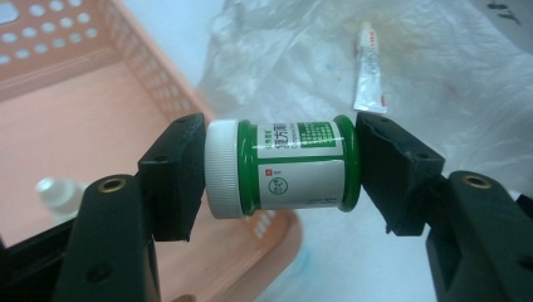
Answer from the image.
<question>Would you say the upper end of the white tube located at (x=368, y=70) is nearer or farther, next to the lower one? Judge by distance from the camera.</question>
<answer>Farther</answer>
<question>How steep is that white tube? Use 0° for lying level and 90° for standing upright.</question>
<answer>6 deg</answer>
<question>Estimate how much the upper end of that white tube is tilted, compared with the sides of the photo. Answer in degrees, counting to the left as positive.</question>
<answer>1</answer>
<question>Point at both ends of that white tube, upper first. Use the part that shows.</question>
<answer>(x=367, y=22) and (x=369, y=115)</answer>
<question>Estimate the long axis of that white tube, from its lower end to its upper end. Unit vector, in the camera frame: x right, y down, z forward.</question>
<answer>[0.13, -0.91, 0.39]</answer>
